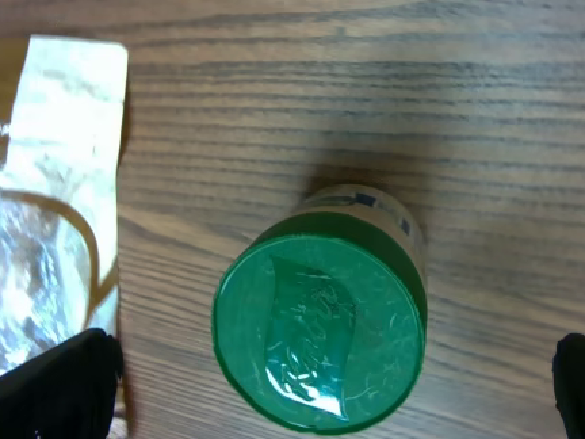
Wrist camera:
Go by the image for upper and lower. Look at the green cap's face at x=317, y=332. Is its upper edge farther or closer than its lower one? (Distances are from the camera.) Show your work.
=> Normal (right, down, forward): (-0.27, 0.19, -0.95)
Result: closer
